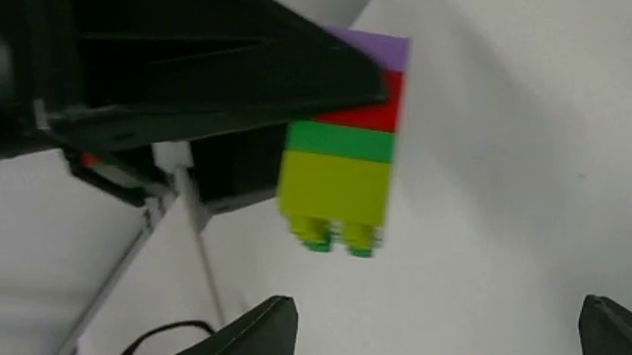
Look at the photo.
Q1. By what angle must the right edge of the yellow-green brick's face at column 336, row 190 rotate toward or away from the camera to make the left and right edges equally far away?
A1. Turn it 5° away from the camera.

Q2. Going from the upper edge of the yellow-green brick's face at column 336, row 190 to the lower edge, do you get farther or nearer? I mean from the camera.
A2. Nearer.

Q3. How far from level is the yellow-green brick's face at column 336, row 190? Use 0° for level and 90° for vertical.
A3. 45°.

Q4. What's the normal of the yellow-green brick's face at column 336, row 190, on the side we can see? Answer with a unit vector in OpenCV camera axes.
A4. (-0.12, -0.17, -0.98)

